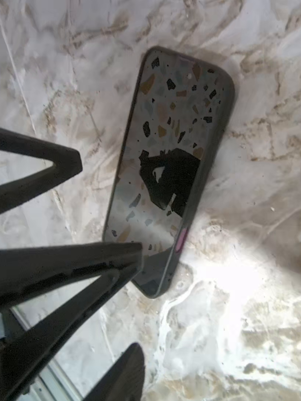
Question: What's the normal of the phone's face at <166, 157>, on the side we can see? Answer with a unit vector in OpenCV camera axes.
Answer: x=-0.74, y=0.03, z=-0.67

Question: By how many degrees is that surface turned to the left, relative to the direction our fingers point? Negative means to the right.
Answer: 34

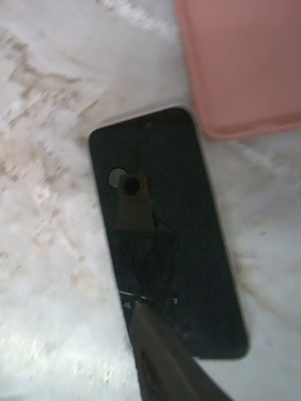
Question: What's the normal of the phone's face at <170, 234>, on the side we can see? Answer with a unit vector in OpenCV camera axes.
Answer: x=0.05, y=0.04, z=-1.00

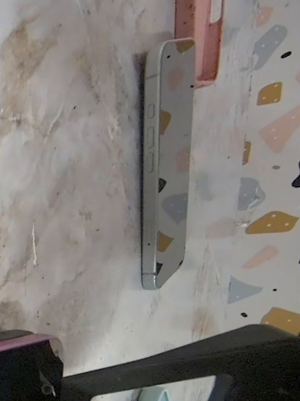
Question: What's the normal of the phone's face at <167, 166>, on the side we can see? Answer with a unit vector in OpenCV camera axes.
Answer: x=0.96, y=-0.04, z=-0.29

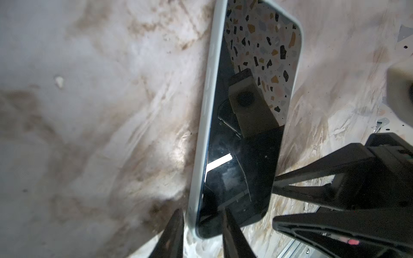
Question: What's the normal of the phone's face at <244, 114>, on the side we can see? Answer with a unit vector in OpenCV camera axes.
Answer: x=0.46, y=0.16, z=-0.88

